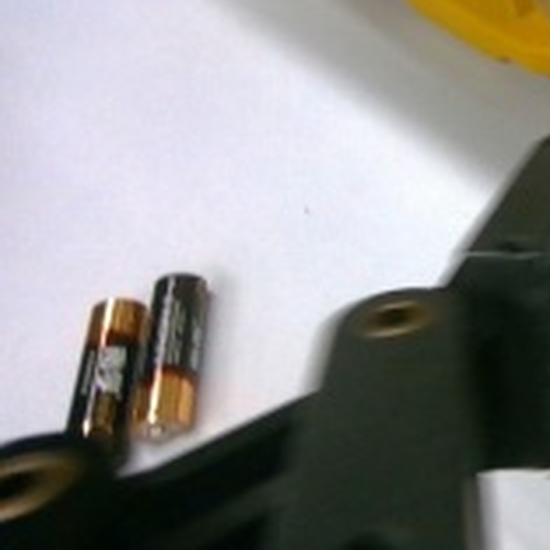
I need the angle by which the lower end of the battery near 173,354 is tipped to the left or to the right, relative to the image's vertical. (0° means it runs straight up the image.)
left by 8°

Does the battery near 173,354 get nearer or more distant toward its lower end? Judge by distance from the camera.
nearer

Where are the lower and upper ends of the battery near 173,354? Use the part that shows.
160,438 and 185,274

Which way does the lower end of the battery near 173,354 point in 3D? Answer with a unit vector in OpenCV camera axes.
[-0.01, 0.87, -0.49]

